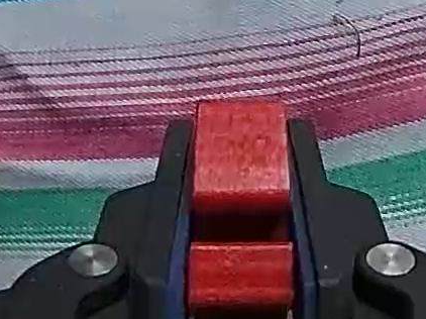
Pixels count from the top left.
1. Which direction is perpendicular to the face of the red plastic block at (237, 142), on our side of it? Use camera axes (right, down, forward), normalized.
x=-0.05, y=-0.54, z=-0.84
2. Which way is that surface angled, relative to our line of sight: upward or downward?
Up
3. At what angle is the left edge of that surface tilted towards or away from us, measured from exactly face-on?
Away by 1°
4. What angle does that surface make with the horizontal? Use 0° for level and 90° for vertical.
26°
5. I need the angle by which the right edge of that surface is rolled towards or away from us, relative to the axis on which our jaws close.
Towards by 1°
